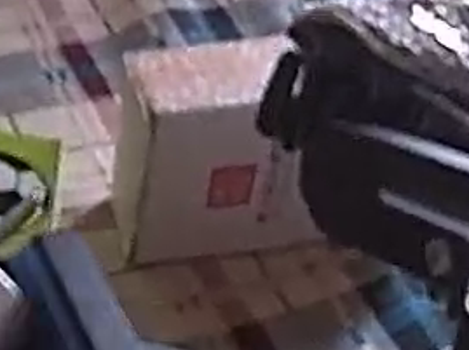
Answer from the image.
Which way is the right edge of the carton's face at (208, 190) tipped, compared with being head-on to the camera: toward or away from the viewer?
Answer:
away
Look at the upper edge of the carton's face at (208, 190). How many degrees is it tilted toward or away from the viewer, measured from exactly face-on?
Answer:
38 deg toward
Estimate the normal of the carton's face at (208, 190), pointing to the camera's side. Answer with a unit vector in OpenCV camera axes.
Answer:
(0.34, 0.57, -0.75)
